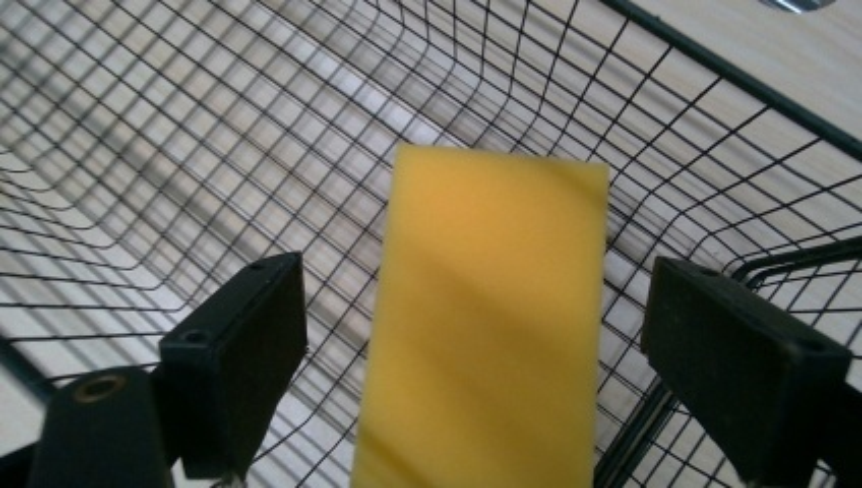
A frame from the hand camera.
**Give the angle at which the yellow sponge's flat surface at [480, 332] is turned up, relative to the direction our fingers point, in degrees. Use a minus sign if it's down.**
29

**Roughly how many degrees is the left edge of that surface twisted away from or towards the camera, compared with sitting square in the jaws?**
4° away from the camera

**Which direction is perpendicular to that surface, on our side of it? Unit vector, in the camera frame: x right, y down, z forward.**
[-0.07, -0.19, -0.98]

